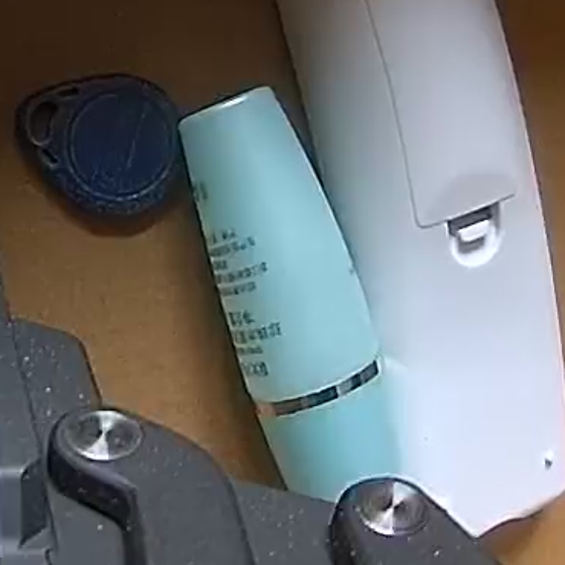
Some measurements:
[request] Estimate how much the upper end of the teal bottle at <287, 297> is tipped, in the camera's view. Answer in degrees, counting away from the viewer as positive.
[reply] -7
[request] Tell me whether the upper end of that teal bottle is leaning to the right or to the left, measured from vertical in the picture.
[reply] Left
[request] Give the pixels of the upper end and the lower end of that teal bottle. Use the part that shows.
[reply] <220, 100> and <343, 496>
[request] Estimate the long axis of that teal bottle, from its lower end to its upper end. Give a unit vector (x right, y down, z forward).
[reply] [-0.33, -0.94, -0.10]
